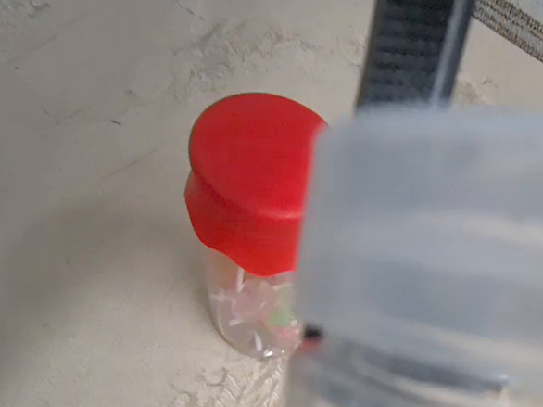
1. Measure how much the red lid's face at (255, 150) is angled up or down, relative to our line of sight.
Up by 46°
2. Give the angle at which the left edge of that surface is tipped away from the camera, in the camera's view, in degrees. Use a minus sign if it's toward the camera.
-1
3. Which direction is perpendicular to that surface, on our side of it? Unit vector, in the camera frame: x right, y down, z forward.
(0.02, -0.67, -0.74)
